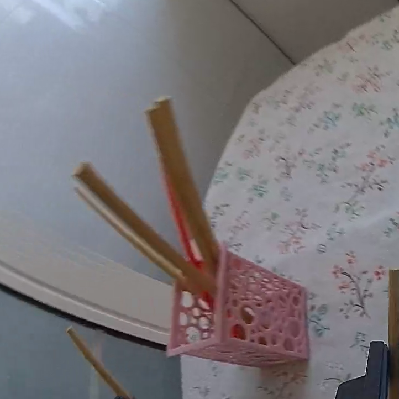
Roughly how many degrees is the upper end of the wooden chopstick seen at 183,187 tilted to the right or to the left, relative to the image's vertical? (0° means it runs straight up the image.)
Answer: Left by 20°.
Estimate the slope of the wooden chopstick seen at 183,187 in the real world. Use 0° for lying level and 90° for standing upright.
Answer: 55°.
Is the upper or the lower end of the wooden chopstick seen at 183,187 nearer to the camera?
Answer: Upper.
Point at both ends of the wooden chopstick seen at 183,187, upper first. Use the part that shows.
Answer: 156,100 and 219,272
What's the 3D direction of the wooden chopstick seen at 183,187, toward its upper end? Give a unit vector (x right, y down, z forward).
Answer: [-0.32, -0.79, -0.52]
